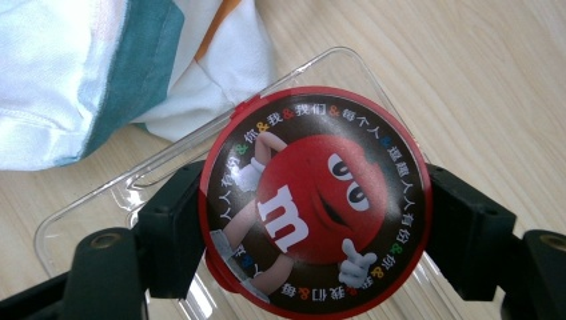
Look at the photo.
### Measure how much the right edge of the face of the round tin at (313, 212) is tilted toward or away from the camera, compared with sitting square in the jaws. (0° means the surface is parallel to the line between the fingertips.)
Away by 1 degree.

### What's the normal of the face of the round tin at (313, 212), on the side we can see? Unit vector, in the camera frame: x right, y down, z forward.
[0.02, 0.04, -1.00]

